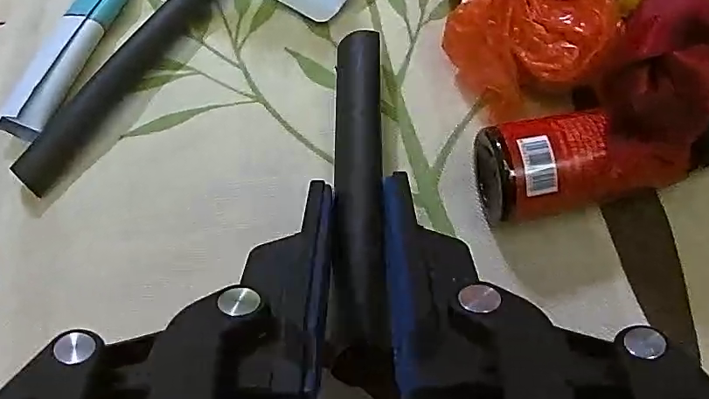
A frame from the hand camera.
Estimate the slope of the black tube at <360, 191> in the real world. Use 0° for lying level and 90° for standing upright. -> 3°
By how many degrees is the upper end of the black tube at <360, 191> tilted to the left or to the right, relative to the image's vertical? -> Left by 1°
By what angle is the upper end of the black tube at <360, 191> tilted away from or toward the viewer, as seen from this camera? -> Away by 32°
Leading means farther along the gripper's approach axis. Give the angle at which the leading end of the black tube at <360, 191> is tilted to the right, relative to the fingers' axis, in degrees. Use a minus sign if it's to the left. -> -1
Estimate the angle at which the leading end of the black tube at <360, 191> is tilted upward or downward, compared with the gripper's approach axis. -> Up by 32°
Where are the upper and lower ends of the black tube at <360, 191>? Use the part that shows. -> <356, 30> and <364, 351>
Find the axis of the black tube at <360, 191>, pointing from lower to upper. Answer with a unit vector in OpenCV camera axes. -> [-0.01, -0.88, 0.47]
